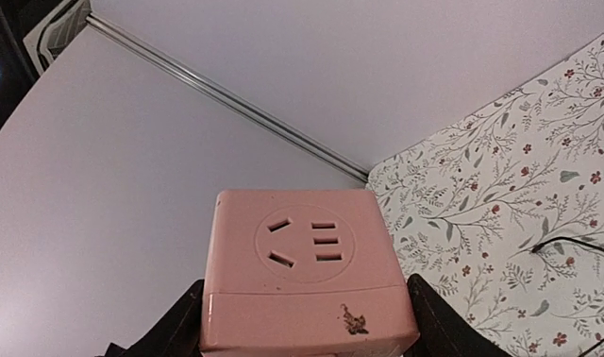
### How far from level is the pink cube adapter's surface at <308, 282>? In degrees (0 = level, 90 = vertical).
63°.

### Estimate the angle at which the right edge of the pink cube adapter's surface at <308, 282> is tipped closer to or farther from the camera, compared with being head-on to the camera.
Farther by 5°.

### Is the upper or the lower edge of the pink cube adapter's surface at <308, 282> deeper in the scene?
Upper.

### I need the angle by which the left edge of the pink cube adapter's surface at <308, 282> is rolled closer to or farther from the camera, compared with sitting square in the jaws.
Closer by 5°.

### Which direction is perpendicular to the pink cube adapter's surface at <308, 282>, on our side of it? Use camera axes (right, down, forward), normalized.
x=0.07, y=-0.71, z=-0.70

